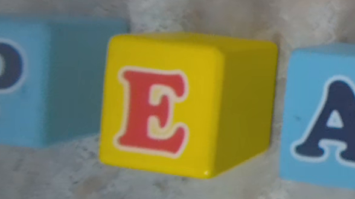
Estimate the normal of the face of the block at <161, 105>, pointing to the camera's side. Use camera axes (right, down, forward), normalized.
(-0.69, 0.16, -0.70)

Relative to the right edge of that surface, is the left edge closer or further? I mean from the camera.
Further.

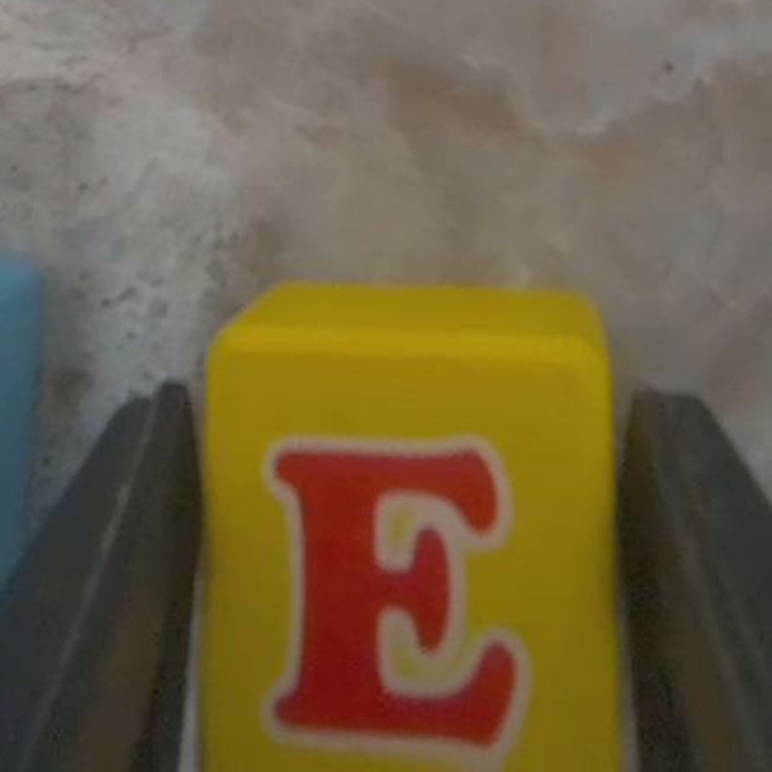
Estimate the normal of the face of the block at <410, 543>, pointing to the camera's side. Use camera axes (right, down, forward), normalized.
(-0.11, 0.26, -0.96)

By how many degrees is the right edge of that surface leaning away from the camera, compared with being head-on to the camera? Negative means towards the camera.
-6

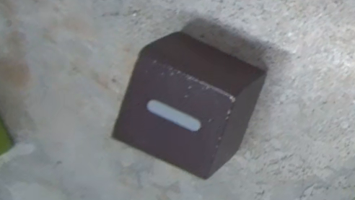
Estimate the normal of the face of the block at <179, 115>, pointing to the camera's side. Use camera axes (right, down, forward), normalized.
(-0.61, 0.37, -0.70)

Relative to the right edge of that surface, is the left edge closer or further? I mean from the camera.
Further.

